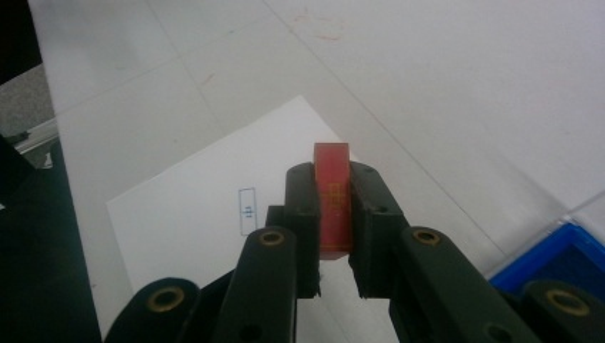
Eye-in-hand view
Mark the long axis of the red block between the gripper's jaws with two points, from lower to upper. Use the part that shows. (339, 259) and (331, 142)
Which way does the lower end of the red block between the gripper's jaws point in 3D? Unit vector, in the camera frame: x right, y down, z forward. (0.02, 0.91, -0.42)
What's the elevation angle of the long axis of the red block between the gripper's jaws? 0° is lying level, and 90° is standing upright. 4°
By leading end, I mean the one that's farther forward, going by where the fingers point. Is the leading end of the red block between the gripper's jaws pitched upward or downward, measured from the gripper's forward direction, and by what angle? up by 47°
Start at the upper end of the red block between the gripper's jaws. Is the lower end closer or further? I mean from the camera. closer
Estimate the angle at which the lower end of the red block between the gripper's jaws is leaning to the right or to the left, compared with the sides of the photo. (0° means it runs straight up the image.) right by 4°
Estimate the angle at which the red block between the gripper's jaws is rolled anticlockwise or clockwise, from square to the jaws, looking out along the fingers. anticlockwise by 2°
